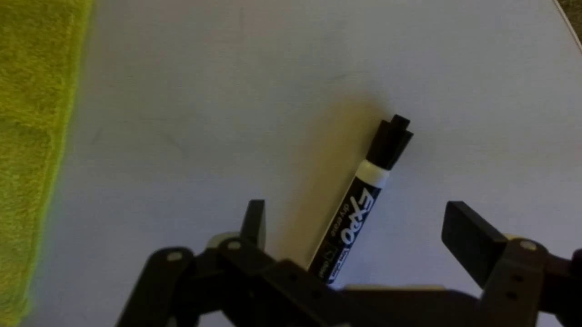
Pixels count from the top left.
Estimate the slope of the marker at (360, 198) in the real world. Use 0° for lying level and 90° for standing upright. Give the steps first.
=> Ends: upper (402, 117); lower (318, 278)
Axis, lower to upper (right, down, forward): [0.39, -0.88, -0.26]
Up: [0.00, 0.28, -0.96]
Result: 0 degrees
